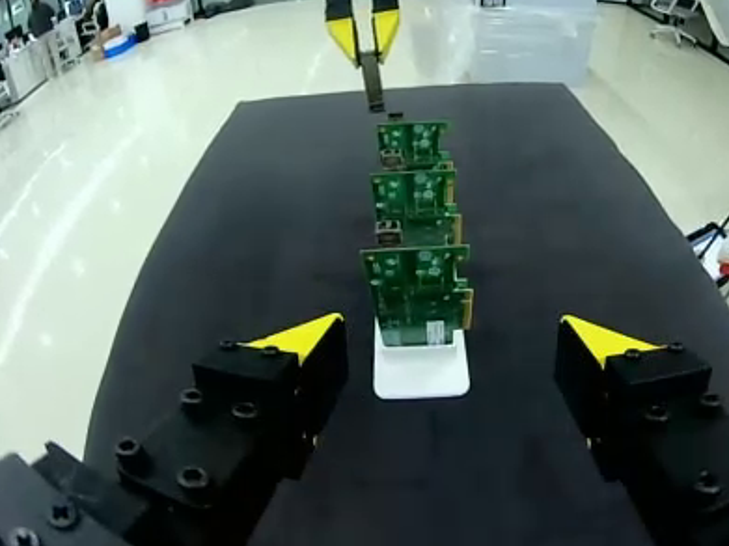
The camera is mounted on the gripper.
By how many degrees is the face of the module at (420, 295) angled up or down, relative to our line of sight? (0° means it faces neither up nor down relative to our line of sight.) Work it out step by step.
Normal (right, down, forward): (-0.06, 0.76, -0.64)
Result: 53 deg down.
